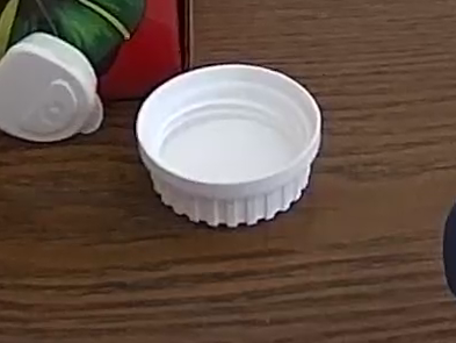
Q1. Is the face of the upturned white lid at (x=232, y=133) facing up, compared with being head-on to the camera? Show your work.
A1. Normal (right, down, forward): (0.00, -0.59, -0.81)
Result: Yes.

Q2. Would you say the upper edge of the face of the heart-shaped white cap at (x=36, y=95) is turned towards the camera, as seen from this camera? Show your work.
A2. Normal (right, down, forward): (0.04, 0.64, -0.77)
Result: Yes.

